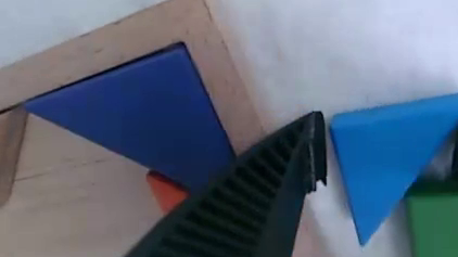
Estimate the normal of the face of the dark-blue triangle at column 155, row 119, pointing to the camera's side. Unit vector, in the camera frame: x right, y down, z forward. [-0.30, 0.40, -0.86]
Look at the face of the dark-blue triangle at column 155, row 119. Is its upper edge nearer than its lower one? yep
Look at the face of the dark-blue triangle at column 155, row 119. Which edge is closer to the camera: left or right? the right edge
